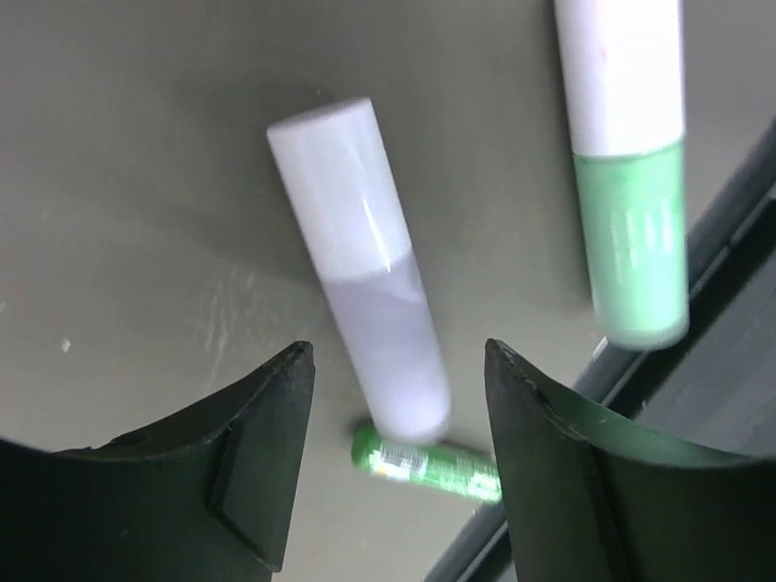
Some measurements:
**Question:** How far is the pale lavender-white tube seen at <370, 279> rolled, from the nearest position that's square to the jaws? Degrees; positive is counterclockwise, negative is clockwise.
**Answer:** 15

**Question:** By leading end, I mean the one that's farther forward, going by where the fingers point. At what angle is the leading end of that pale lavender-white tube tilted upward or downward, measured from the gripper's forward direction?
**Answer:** Upward by 68°

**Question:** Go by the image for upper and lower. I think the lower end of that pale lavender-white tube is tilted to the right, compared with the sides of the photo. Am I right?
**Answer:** Yep

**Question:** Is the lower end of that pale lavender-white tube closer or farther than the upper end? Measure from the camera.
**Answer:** Farther

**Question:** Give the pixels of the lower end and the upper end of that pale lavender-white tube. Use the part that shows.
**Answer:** <422, 443> and <316, 109>

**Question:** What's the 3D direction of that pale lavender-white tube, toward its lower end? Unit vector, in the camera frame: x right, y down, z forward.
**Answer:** (0.26, 0.86, 0.44)

